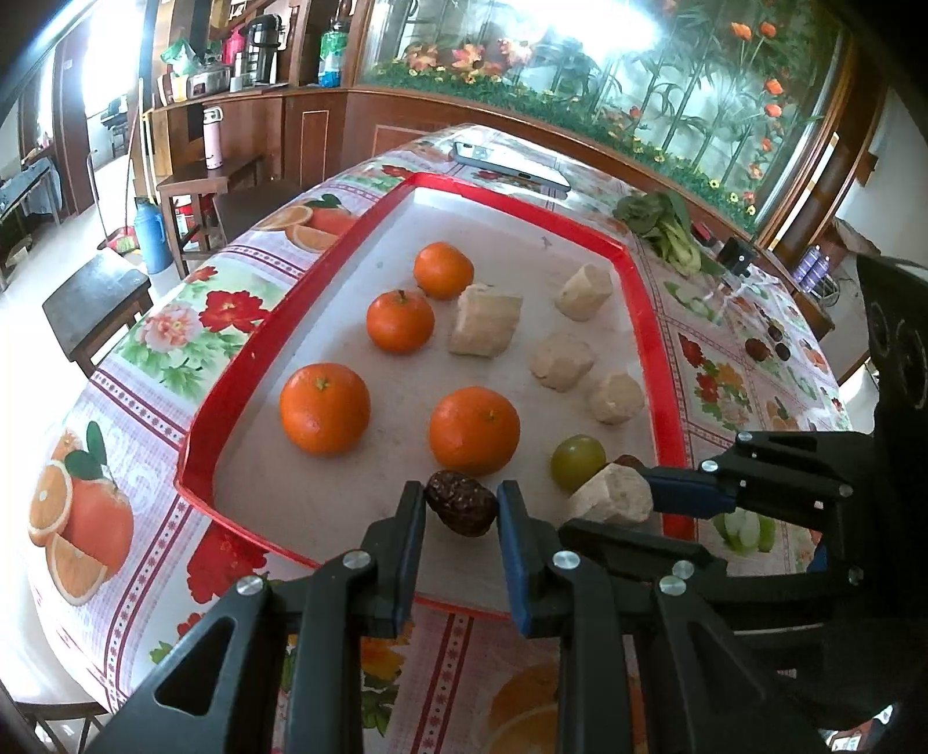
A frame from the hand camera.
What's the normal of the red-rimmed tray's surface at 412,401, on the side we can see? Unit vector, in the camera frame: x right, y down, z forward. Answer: x=0.25, y=-0.61, z=-0.75
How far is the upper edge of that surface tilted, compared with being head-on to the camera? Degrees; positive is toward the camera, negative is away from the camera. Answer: -34
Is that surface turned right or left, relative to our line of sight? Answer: Right
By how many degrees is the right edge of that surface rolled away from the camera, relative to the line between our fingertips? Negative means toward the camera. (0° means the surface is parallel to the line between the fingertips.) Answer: 13
